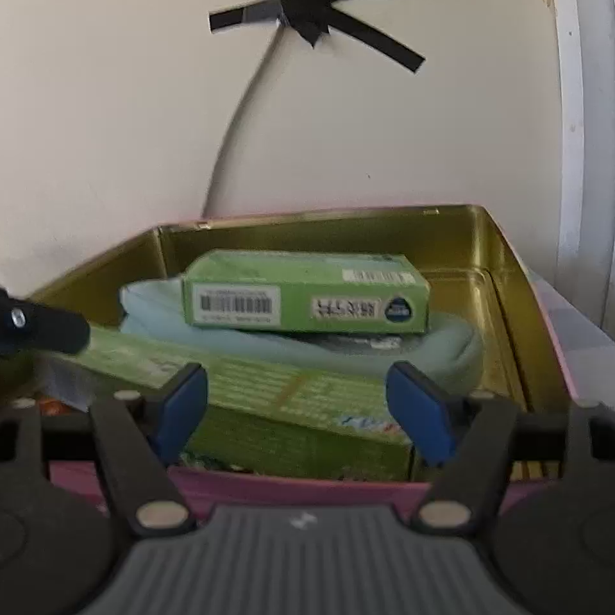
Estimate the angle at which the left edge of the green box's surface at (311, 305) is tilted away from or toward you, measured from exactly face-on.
Away by 3°
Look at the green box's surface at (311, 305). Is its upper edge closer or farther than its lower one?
Closer
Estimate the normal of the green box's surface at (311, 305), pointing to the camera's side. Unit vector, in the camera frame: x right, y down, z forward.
[-0.05, 0.18, -0.98]
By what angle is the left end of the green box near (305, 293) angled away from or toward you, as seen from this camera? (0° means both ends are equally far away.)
Away by 4°
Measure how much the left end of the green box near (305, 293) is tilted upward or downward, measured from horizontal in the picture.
Up by 2°
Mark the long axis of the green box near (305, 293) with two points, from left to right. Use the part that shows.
(181, 288) and (429, 297)
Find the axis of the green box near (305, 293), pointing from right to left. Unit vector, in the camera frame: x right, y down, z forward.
[-1.00, -0.04, 0.06]
